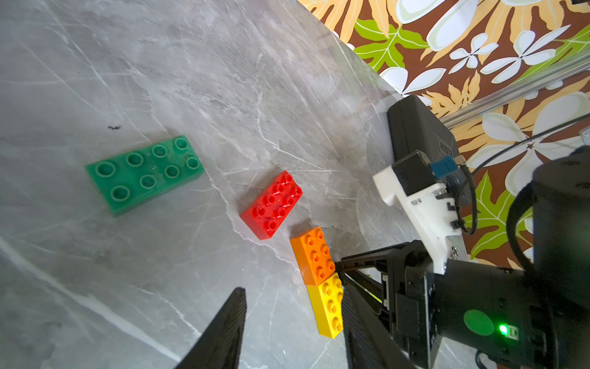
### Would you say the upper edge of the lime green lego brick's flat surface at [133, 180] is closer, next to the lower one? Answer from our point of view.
no

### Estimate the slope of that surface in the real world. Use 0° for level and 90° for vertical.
2 degrees

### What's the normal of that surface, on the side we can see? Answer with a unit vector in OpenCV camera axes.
(0.63, -0.28, -0.72)

